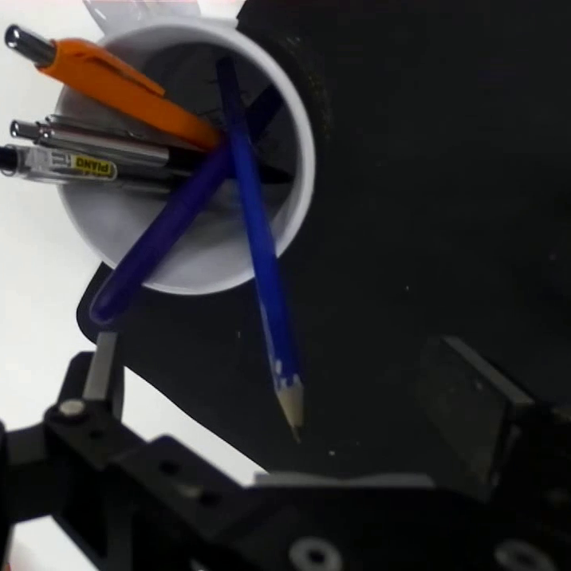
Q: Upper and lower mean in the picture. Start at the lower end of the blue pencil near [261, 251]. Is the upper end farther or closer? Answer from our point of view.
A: Farther.
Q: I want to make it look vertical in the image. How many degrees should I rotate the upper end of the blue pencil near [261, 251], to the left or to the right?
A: Turn it to the right by 11 degrees.
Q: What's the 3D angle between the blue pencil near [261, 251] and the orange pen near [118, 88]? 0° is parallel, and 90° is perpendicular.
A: 72 degrees.
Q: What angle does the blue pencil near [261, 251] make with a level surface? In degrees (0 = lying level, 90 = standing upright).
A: 52 degrees.
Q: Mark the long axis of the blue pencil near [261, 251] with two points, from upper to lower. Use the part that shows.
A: [224, 57] and [298, 440]
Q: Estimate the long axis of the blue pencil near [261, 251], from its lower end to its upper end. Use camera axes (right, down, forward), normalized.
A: x=-0.17, y=-0.82, z=0.55
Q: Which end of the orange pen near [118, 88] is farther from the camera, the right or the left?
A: The right end.
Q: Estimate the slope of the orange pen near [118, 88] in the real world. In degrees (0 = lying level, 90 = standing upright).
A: 56 degrees.
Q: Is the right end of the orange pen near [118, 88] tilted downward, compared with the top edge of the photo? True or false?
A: True.
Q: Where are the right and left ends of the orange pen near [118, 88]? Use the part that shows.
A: [220, 141] and [7, 29]
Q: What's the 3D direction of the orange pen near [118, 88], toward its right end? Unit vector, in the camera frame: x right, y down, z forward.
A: x=0.47, y=0.10, z=0.88
